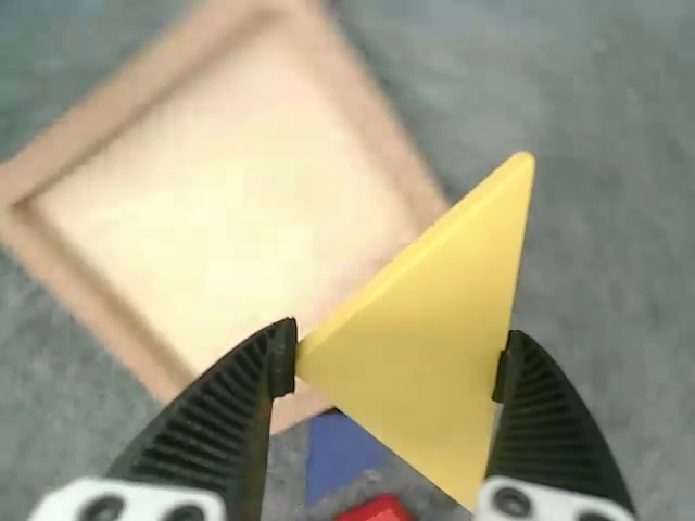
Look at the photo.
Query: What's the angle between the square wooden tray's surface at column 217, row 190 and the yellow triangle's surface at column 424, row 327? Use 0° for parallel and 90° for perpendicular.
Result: 6°
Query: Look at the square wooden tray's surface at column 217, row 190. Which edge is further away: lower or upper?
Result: the lower edge
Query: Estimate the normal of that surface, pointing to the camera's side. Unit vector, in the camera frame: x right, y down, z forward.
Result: x=0.02, y=0.37, z=-0.93
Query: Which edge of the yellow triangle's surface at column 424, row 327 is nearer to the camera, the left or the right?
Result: the left edge
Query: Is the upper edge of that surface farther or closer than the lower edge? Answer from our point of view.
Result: closer
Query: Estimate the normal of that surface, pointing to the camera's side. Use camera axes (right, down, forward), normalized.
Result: x=0.08, y=0.44, z=-0.89
